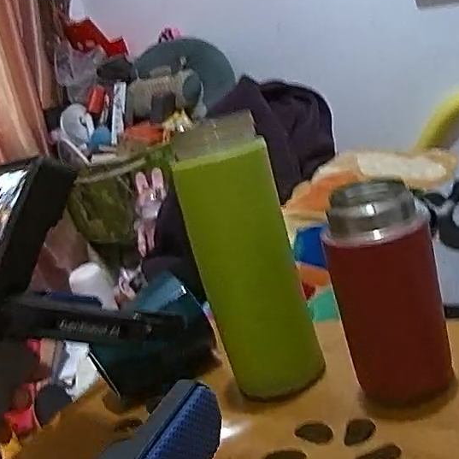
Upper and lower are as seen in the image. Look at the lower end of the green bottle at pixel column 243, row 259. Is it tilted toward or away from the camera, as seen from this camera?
Away
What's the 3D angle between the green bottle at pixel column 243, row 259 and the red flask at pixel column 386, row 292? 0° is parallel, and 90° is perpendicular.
1 degree
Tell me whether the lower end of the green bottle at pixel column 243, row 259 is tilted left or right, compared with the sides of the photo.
Right
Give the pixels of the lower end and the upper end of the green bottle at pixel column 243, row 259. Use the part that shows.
column 289, row 394 and column 206, row 121
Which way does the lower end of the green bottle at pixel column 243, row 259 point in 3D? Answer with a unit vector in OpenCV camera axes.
(0.28, 0.93, 0.23)
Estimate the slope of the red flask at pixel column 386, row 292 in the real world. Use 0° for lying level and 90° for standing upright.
87 degrees
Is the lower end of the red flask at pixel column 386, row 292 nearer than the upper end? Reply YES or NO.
NO
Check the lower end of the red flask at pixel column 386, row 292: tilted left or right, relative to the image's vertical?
Right
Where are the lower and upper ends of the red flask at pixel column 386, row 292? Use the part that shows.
column 413, row 402 and column 362, row 181
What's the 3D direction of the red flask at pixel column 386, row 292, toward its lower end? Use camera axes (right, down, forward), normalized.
(0.28, 0.94, 0.21)
